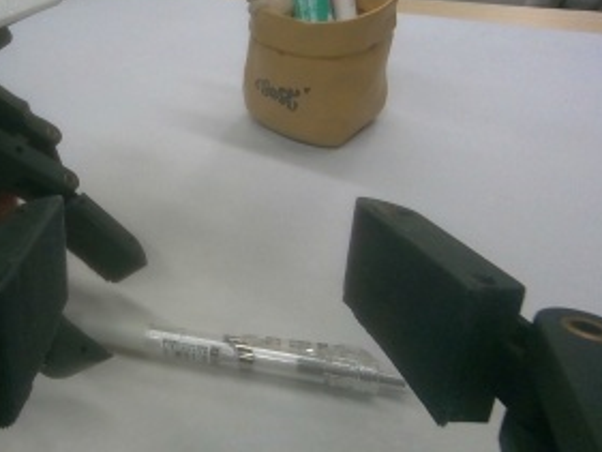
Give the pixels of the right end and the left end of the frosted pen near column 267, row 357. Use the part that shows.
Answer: column 405, row 375 and column 145, row 341
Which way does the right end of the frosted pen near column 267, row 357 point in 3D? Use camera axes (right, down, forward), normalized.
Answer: (1.00, 0.05, 0.00)
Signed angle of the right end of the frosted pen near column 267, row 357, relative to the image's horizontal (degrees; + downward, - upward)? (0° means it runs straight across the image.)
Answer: 7
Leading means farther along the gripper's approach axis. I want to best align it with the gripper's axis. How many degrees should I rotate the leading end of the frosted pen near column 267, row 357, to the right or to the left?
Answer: turn it right by 73°
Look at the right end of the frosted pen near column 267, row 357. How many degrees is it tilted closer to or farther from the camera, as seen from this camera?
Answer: closer by 3°
